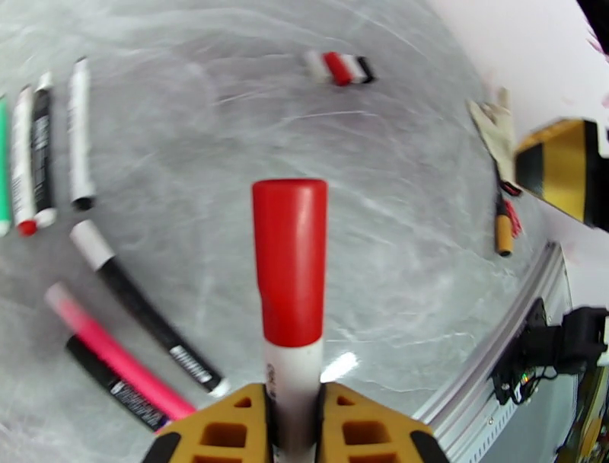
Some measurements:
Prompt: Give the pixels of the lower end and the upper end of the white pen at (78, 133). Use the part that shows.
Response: (84, 210) and (81, 57)

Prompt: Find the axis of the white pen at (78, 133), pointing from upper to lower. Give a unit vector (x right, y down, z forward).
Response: [0.31, 0.94, -0.11]

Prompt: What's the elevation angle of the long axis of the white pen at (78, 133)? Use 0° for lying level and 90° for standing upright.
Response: 1°

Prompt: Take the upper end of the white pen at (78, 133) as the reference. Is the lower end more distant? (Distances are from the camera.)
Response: no

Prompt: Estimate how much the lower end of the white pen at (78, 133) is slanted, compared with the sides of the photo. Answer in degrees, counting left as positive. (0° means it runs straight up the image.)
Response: -1

